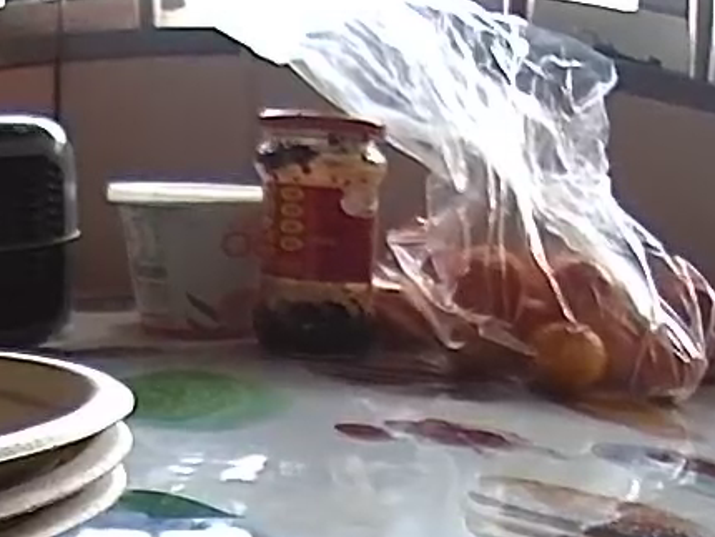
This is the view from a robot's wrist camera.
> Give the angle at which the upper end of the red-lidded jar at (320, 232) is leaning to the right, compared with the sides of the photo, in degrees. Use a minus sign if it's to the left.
3
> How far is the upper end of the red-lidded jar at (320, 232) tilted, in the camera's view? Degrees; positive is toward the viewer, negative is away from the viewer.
4
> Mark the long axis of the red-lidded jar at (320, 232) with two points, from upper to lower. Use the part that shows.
(325, 113) and (314, 353)
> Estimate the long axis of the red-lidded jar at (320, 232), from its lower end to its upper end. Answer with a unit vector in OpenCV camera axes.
(0.08, -0.99, -0.10)
